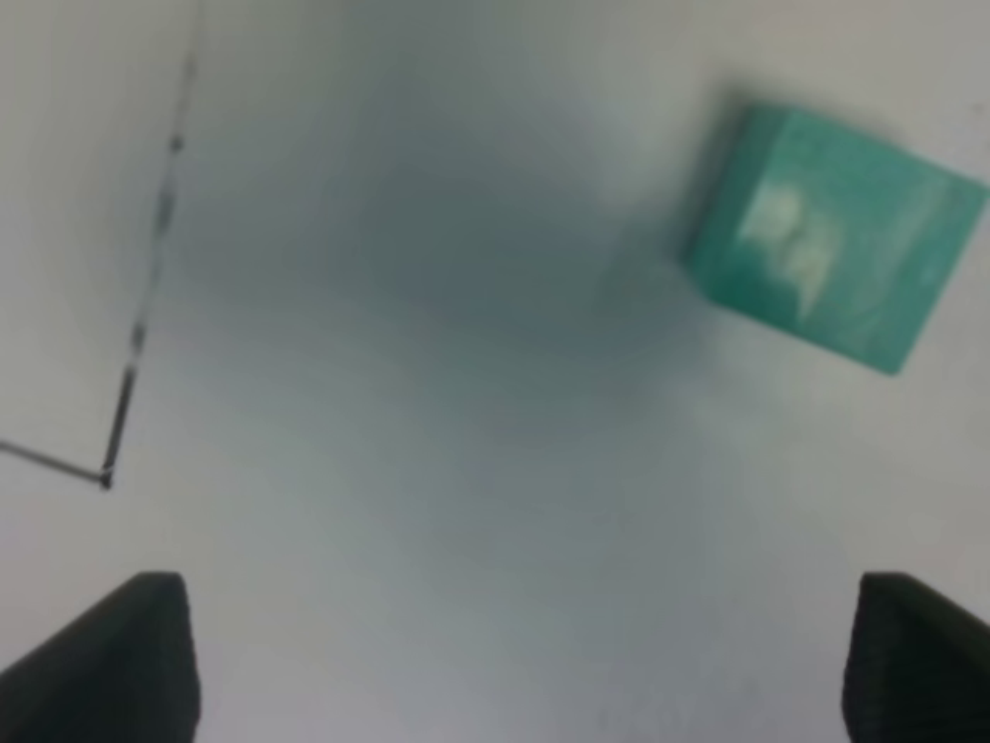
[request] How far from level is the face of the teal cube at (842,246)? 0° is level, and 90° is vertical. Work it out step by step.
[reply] Normal (right, down, forward): [-0.14, 0.28, -0.95]
Up: [-0.09, 0.31, -0.95]
Result: 3°
